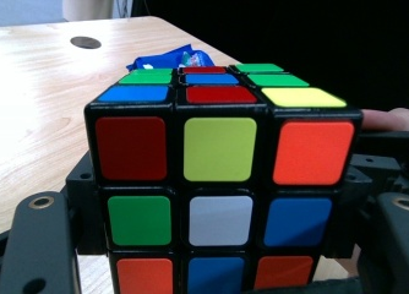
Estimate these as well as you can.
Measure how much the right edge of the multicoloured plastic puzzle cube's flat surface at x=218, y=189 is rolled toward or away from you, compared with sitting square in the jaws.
3 degrees toward me
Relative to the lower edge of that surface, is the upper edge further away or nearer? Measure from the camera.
nearer
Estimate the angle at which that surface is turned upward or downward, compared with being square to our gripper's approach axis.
5 degrees downward
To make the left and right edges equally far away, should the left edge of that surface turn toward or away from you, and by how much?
turn it 6 degrees away from me
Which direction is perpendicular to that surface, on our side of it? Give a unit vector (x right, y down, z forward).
(0.05, 0.39, -0.92)
